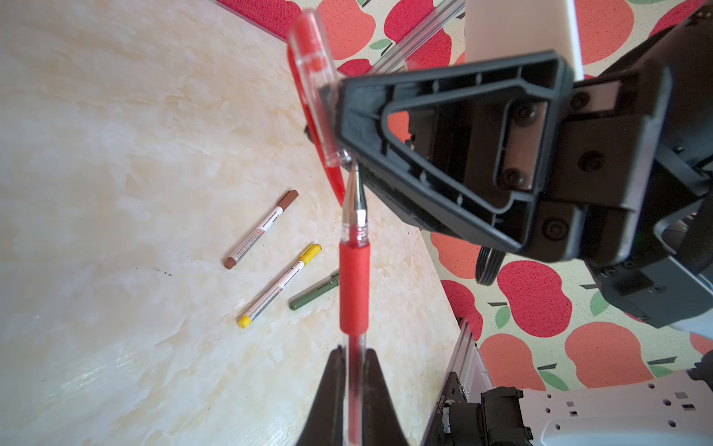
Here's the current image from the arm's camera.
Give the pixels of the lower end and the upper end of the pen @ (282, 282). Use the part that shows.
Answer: (239, 326) and (319, 244)
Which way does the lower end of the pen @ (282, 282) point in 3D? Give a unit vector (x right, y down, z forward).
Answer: [-0.39, 0.43, -0.81]
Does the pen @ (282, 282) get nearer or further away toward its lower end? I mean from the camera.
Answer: nearer
